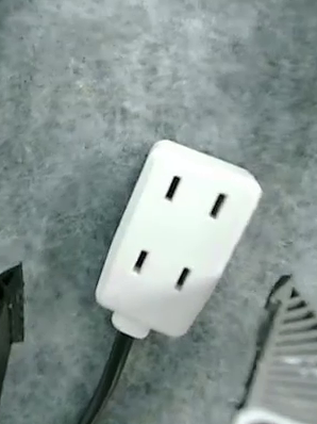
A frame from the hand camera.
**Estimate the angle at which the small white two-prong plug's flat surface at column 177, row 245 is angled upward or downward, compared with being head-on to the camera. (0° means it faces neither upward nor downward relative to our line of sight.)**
16° down

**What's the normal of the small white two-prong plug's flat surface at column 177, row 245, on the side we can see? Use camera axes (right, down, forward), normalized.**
[-0.04, 0.21, -0.98]

